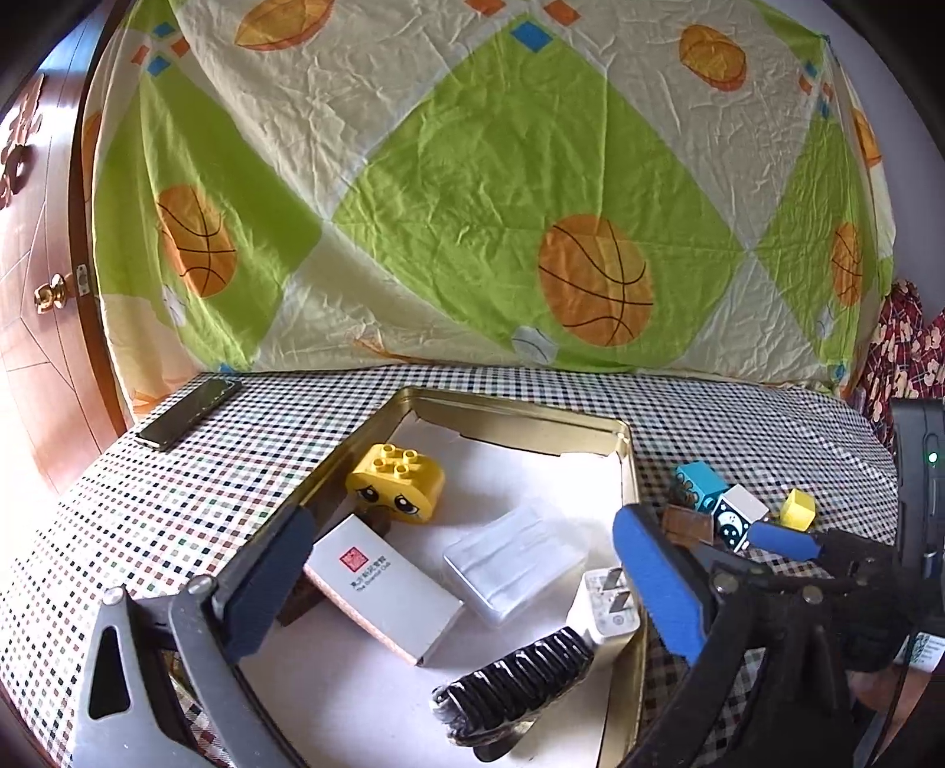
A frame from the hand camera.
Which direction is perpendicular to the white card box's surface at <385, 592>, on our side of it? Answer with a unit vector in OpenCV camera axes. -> [0.25, -0.80, -0.55]
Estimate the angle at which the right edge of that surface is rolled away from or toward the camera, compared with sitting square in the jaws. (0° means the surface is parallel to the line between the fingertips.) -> 13° away from the camera.
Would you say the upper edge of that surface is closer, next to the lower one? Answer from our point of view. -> No.
